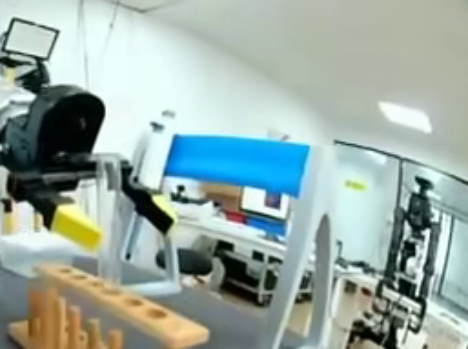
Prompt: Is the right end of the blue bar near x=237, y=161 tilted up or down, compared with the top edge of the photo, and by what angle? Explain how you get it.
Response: Ends: right x=309, y=174; left x=165, y=155
Result: 8° down

